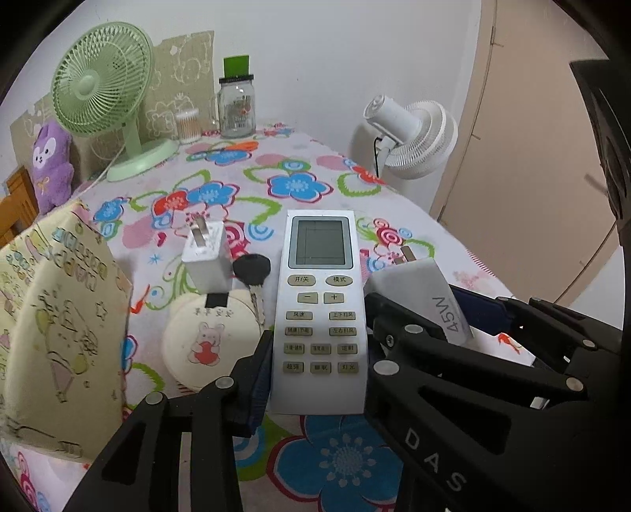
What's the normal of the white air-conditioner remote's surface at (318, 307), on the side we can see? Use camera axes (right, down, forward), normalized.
[0.01, -0.60, -0.80]
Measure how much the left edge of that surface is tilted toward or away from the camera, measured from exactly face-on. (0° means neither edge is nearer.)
toward by 1 degree
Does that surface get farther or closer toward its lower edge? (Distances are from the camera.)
closer
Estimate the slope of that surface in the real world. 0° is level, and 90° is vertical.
9 degrees
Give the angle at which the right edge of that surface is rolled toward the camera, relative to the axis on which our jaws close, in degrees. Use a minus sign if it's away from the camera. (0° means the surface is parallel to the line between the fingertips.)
0
